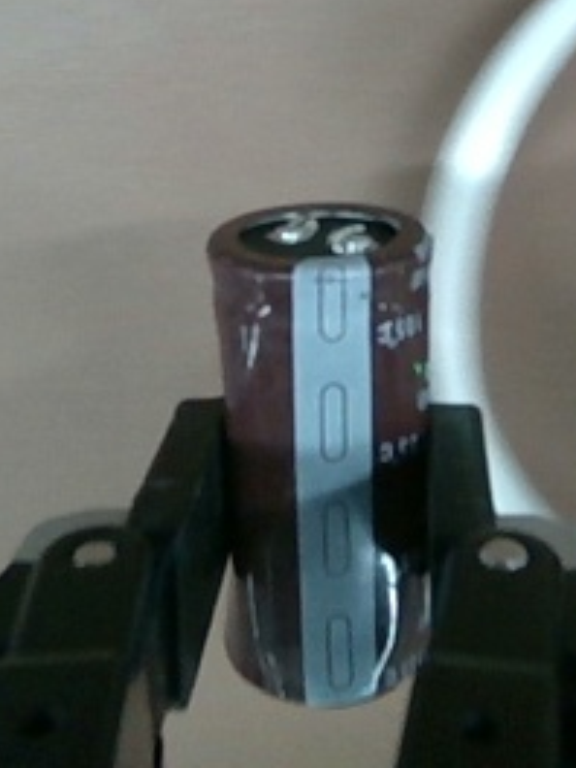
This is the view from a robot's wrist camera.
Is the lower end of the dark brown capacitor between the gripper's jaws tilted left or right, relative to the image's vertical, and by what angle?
Right by 2°
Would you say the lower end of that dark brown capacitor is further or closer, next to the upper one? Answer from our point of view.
Further
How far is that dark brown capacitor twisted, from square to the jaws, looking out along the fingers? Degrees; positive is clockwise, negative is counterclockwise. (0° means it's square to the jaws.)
0
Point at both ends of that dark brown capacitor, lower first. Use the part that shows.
[337, 708] and [318, 204]
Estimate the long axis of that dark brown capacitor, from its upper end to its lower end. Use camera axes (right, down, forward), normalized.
x=0.05, y=0.92, z=0.38
